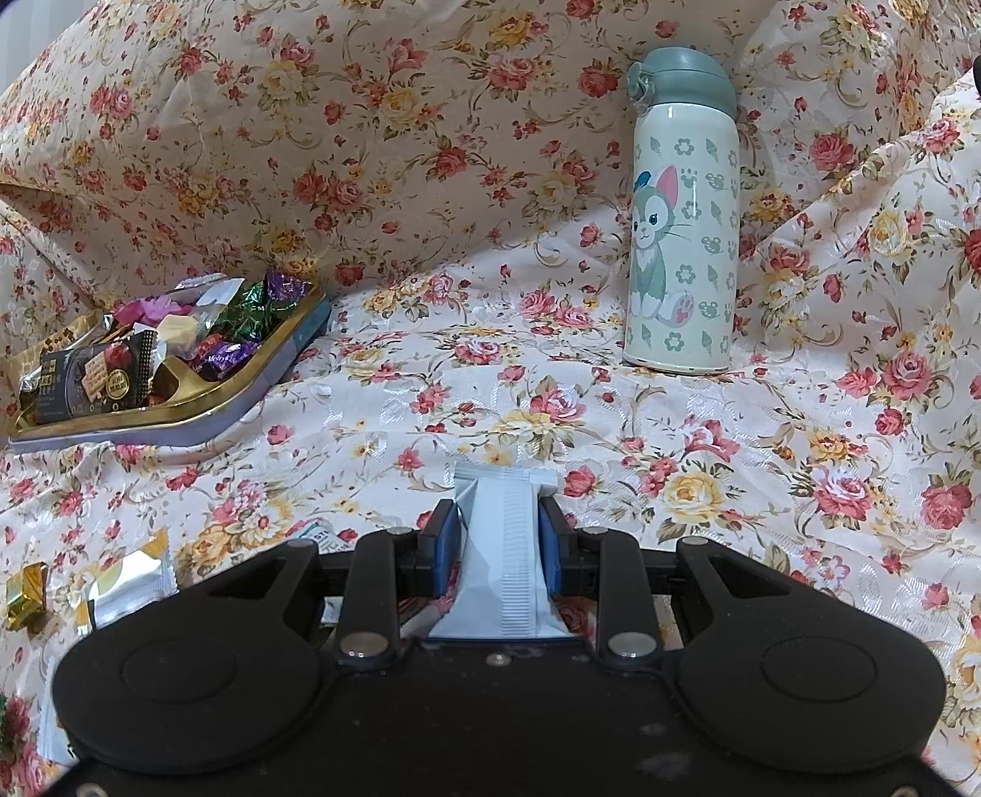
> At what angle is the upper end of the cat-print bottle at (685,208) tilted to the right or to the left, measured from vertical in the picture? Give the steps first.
Ends: upper (679,47); lower (674,372)
Result: right by 1°
